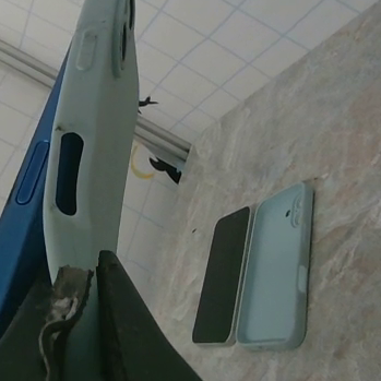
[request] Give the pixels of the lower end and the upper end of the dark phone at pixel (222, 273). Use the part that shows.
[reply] (208, 347) and (236, 203)
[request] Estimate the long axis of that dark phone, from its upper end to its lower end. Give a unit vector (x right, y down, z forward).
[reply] x=-0.23, y=0.84, z=-0.49
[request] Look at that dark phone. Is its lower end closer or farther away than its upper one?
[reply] closer
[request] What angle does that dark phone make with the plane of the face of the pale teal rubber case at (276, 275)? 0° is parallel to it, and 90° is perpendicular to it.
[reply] 1°
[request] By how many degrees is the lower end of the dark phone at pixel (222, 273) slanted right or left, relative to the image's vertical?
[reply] left by 11°
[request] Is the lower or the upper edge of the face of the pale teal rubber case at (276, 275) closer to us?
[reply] lower
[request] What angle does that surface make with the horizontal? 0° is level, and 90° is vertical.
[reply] 1°
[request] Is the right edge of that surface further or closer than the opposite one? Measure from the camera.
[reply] closer
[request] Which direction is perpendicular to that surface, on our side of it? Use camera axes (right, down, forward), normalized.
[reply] x=-0.84, y=-0.44, z=-0.33
